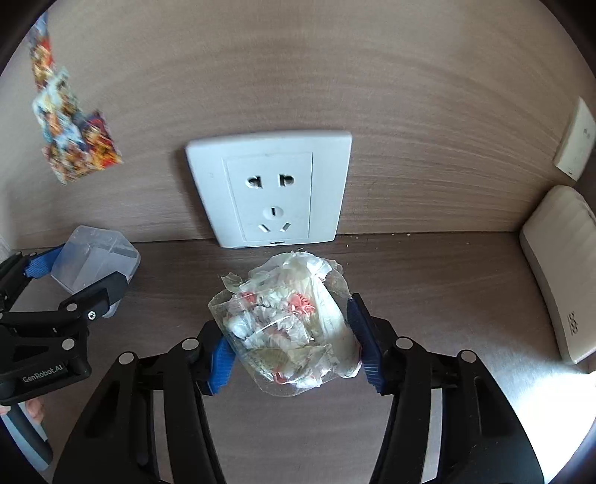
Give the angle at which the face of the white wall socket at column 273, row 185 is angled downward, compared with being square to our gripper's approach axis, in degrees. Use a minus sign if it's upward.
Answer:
35
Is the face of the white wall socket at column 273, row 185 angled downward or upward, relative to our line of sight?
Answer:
downward
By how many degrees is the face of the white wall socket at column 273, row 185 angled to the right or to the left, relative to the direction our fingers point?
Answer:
to the right by 4 deg
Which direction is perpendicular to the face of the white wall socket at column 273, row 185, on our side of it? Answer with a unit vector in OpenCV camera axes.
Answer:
(0.06, 0.76, -0.65)
